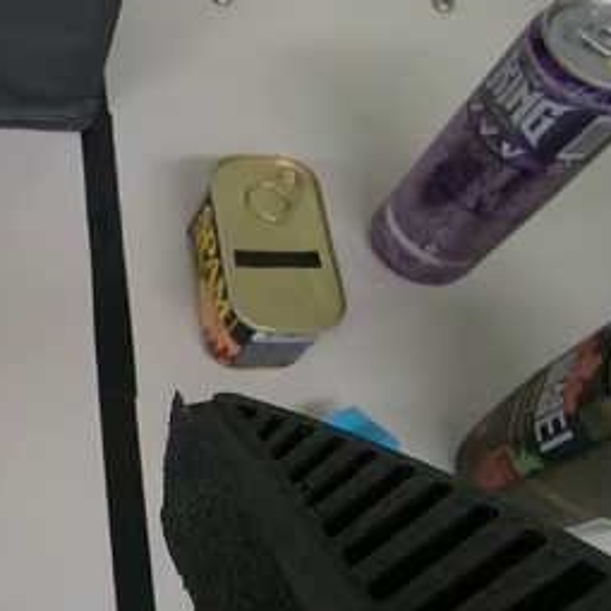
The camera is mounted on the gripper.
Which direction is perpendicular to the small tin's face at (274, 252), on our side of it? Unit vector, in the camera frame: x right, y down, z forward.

x=0.36, y=-0.48, z=-0.80

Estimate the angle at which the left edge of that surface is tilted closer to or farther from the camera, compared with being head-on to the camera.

22° closer

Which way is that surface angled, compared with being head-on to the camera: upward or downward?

up

